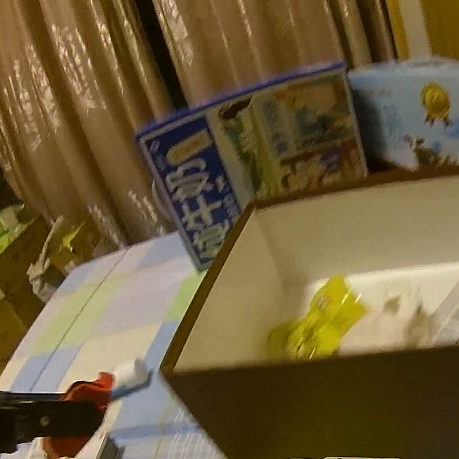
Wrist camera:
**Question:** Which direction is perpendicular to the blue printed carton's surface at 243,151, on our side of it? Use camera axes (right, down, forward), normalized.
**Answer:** x=0.09, y=0.37, z=-0.92

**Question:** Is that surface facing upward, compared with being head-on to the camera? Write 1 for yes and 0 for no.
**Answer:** 0

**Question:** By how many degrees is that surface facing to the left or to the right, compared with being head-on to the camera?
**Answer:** 7° to the right.

